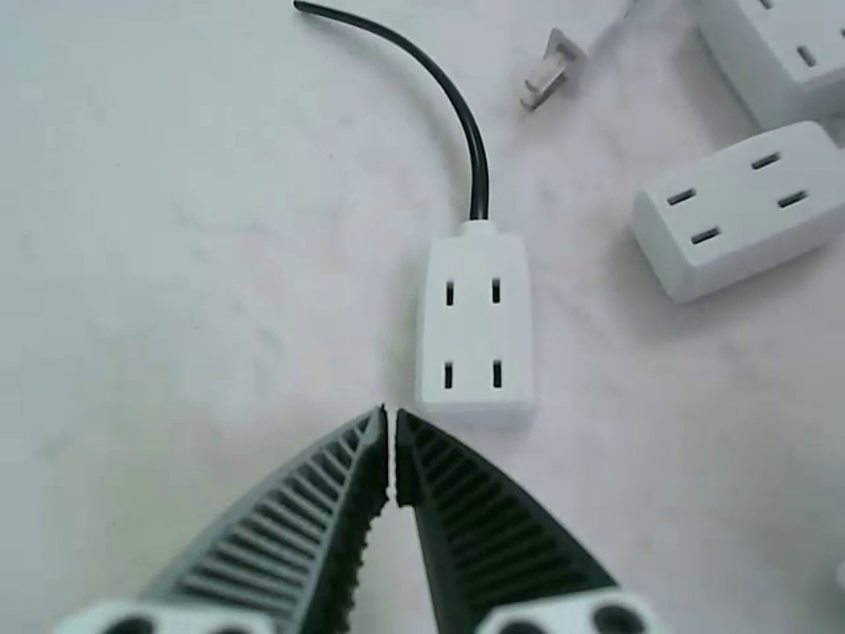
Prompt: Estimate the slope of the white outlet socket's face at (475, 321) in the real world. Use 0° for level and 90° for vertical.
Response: 3°.

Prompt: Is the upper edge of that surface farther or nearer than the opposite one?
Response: Farther.

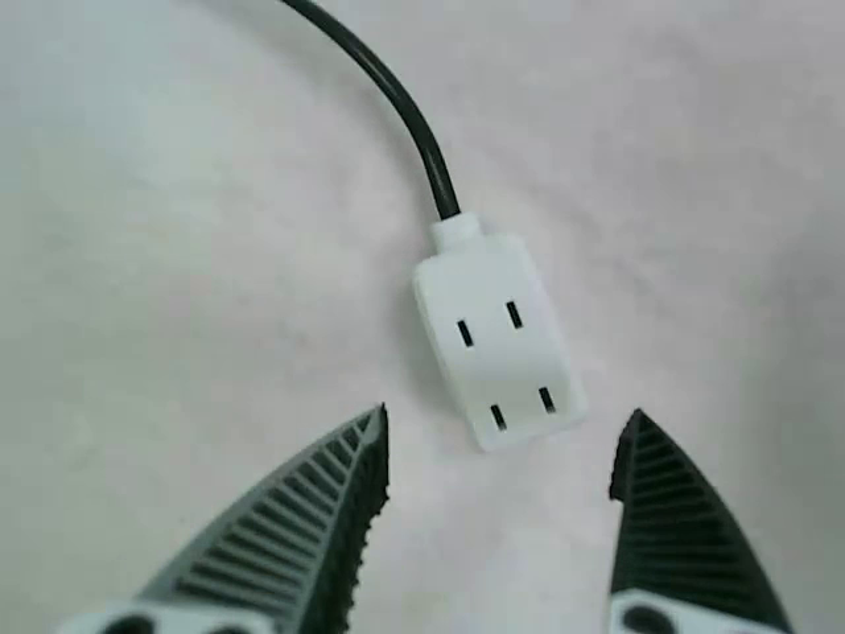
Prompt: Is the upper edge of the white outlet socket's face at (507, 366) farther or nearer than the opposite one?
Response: Nearer.

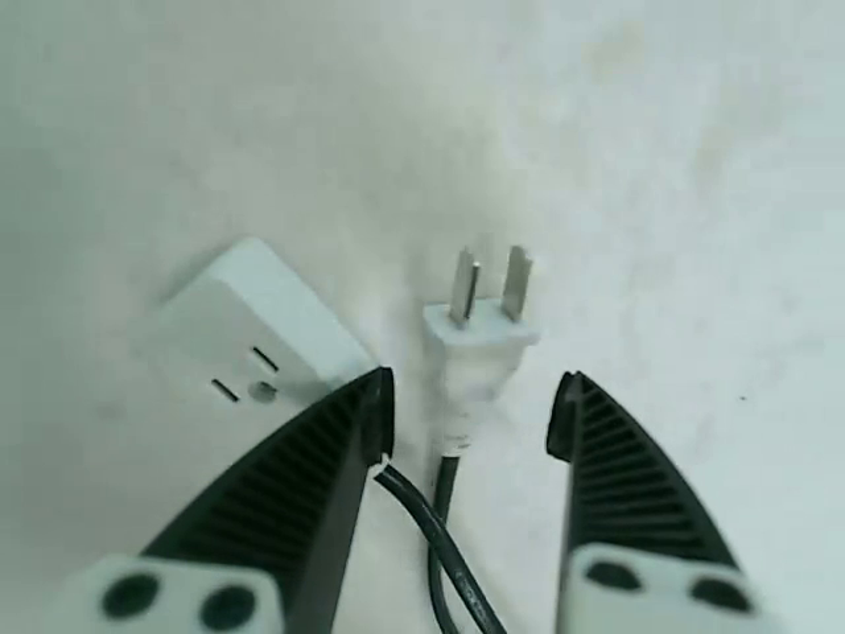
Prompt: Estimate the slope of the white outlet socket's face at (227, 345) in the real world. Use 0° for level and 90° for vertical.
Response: 10°.

